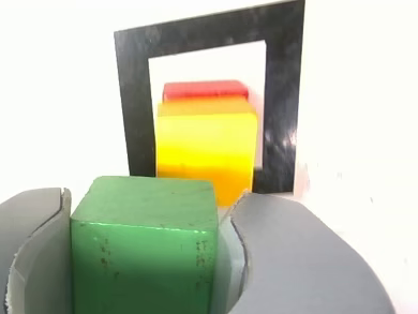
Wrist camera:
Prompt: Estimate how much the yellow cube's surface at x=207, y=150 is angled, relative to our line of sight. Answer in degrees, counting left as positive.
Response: -2

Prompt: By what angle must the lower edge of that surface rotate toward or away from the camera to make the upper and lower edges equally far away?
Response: turn it toward the camera by 14°

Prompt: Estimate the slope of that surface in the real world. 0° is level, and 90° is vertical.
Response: 4°

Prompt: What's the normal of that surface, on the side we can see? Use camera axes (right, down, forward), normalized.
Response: (0.03, 0.26, -0.97)

